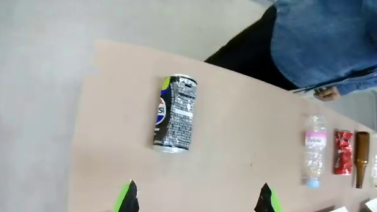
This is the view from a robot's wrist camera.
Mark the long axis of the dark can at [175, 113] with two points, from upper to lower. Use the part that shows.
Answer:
[180, 73] and [170, 152]
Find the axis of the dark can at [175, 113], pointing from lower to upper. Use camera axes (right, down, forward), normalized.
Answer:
x=0.11, y=-0.97, z=0.19
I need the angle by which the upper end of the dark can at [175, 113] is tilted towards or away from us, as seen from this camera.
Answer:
Away by 9 degrees.
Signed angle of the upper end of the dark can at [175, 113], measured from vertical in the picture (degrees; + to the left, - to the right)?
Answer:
-7
